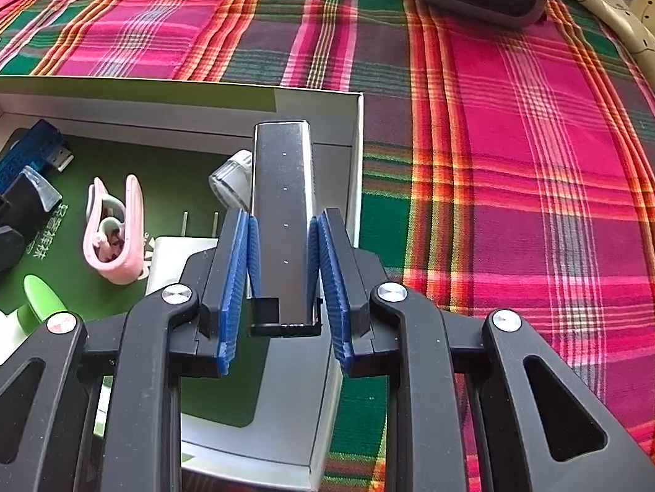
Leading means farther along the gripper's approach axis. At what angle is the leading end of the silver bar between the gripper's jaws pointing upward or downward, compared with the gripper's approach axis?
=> upward by 35°
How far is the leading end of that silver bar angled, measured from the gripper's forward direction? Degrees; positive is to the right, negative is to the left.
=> -1
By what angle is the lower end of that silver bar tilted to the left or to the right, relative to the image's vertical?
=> to the right by 2°
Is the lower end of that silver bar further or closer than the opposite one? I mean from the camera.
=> closer
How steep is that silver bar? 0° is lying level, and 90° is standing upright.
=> 2°
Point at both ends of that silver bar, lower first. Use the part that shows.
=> (288, 336) and (281, 121)
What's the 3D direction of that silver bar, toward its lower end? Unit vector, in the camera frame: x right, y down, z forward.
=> [0.09, 0.93, -0.37]
